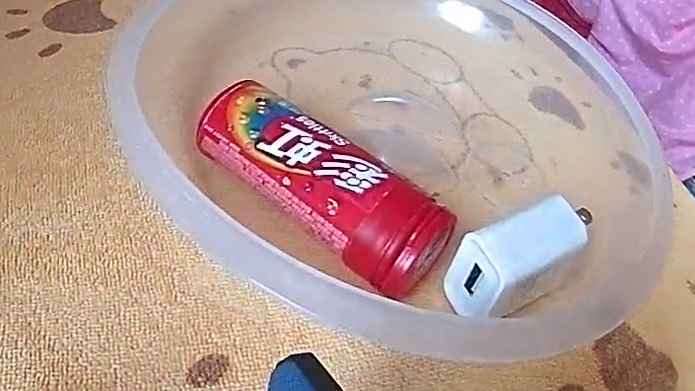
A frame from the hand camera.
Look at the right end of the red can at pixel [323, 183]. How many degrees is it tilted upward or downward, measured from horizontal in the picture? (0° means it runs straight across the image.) Down by 37°
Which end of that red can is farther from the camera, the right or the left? Left
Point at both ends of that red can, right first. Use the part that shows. [430, 269] and [210, 101]
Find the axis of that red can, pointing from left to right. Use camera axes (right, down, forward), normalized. (0.77, 0.55, -0.32)
